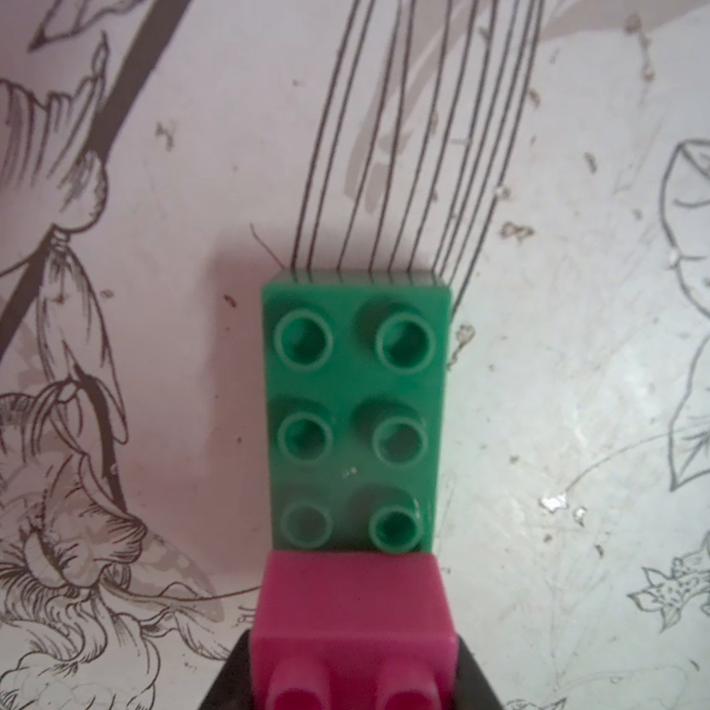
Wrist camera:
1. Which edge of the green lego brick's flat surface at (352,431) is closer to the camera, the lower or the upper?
Upper.
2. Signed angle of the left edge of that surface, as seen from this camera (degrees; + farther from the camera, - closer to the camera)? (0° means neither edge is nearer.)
1
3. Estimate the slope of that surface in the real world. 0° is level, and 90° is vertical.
4°.
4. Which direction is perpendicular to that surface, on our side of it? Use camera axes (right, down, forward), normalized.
x=-0.01, y=0.21, z=-0.98
